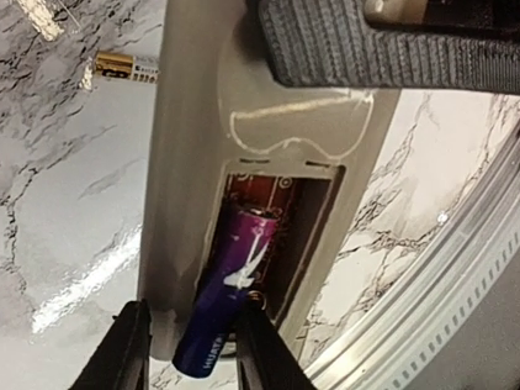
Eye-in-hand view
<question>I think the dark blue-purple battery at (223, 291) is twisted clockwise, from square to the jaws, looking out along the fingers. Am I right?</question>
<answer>Yes</answer>
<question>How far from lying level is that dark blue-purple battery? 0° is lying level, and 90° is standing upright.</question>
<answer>9 degrees</answer>
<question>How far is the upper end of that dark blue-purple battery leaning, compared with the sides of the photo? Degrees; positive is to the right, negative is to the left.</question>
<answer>22</answer>
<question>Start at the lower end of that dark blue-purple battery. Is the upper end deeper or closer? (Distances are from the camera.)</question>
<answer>Closer</answer>
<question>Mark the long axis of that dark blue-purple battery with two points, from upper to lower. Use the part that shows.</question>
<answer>(256, 207) and (187, 375)</answer>
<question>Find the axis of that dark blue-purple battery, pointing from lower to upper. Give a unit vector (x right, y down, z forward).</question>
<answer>x=0.32, y=-0.89, z=-0.34</answer>
